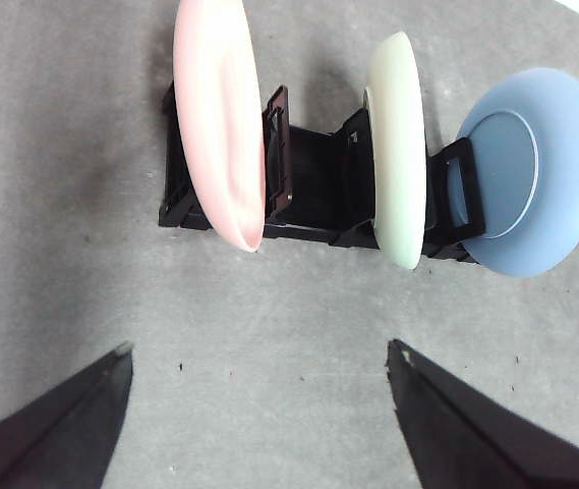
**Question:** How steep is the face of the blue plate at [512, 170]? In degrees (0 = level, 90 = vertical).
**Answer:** 76°

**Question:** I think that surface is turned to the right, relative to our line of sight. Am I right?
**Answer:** No

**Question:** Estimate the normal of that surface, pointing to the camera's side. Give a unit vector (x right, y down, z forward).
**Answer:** (-0.96, -0.04, -0.27)

